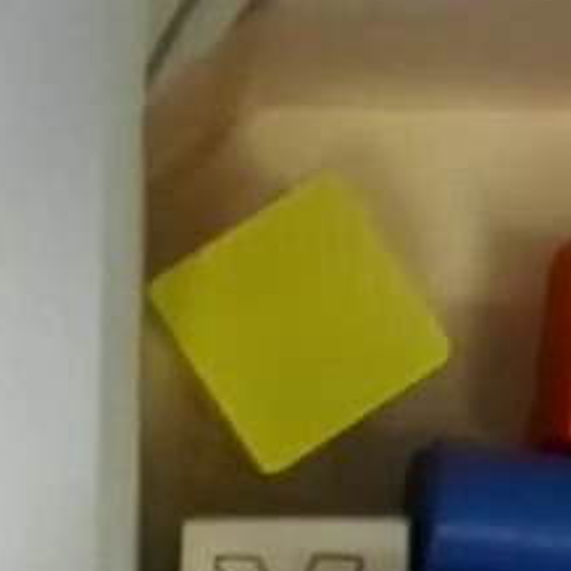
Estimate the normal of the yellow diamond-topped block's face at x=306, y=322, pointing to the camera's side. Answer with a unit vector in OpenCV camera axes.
x=-0.01, y=-0.11, z=-0.99
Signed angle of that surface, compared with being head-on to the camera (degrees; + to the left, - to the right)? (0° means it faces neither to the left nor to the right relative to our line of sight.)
0
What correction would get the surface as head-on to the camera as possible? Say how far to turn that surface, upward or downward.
Turn it 5 degrees down.
